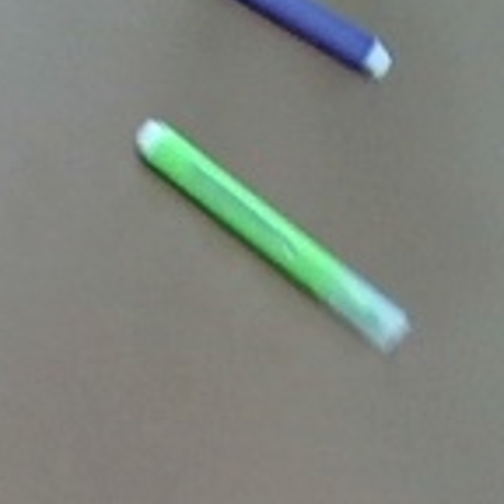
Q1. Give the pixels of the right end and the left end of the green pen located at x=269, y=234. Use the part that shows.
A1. x=401, y=338 and x=138, y=131

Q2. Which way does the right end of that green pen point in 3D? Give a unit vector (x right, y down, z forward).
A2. [0.78, 0.62, -0.09]

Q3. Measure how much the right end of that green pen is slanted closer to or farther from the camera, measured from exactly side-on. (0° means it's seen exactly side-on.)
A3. Closer to the camera by 5°

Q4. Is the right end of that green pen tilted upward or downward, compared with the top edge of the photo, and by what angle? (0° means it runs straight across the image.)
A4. Downward by 38°

